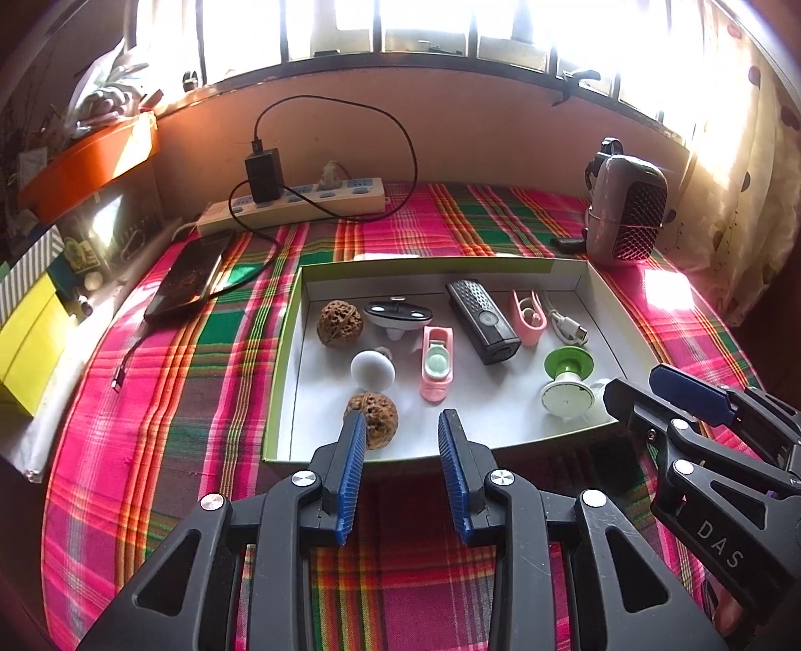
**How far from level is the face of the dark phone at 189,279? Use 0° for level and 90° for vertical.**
2 degrees

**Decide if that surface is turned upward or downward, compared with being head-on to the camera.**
upward

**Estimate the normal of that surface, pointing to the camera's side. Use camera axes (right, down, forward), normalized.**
[-0.02, -0.73, -0.68]

